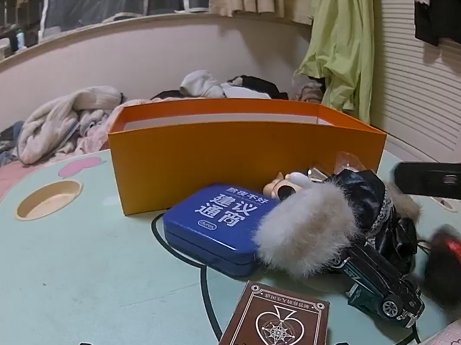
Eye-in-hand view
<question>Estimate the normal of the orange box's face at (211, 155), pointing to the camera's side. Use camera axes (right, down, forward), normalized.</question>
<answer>[0.30, 0.41, -0.86]</answer>
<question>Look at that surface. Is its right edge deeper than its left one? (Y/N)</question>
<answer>Y</answer>
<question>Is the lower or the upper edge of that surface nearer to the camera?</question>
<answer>Upper.</answer>
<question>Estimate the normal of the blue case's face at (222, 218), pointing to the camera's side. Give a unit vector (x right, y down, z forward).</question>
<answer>[0.03, -0.90, -0.44]</answer>
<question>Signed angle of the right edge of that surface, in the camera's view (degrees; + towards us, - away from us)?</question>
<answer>-1</answer>
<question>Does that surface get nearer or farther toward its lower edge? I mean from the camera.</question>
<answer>Nearer.</answer>
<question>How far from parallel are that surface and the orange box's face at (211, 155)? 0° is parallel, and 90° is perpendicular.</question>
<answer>89 deg.</answer>
